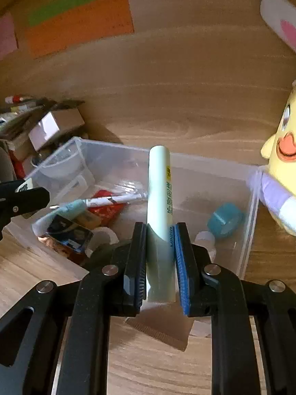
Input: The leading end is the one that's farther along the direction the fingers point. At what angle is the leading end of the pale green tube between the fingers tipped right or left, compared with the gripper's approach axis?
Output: 0°
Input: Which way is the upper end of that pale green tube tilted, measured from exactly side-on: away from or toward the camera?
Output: away from the camera
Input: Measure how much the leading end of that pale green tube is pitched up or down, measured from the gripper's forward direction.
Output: 35° up
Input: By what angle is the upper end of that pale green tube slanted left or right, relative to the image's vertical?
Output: 0°
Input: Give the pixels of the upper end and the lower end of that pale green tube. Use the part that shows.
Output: column 160, row 145 and column 160, row 302
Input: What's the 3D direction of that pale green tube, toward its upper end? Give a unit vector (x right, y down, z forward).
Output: [0.03, -0.82, 0.58]
